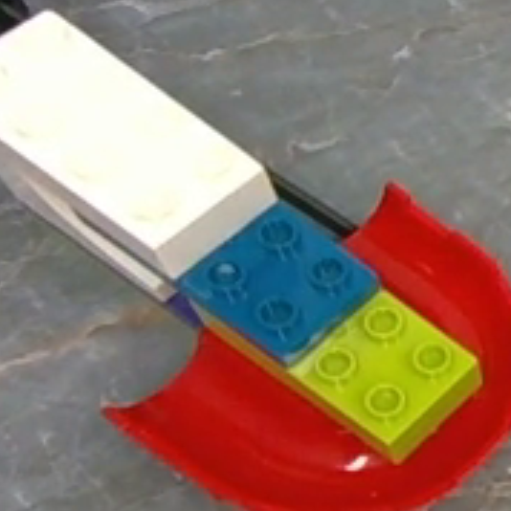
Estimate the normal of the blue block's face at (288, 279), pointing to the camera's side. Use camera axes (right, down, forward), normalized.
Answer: x=-0.15, y=-0.31, z=-0.94
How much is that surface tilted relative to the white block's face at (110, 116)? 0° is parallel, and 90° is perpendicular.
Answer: 6°
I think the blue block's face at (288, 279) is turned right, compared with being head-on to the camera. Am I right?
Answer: no
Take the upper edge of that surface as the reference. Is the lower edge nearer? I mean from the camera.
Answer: yes
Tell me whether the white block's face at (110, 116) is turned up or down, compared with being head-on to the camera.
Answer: up
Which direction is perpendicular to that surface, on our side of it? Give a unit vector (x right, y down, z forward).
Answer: x=-0.21, y=-0.37, z=-0.90
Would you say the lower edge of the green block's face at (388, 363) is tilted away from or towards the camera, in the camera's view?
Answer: towards the camera
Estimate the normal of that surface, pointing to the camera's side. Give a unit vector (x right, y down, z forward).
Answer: x=-0.20, y=-0.36, z=-0.91
